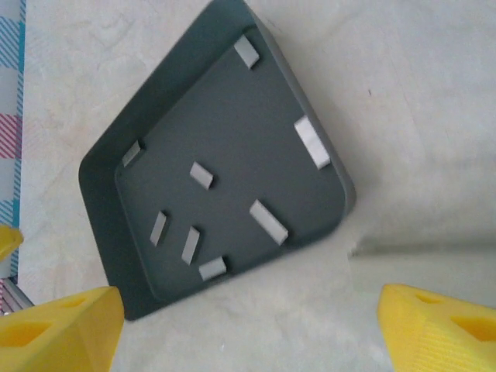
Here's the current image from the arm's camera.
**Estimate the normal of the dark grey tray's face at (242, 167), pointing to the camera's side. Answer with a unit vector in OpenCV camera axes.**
x=-0.59, y=0.05, z=-0.81

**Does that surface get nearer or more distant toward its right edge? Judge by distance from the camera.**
nearer

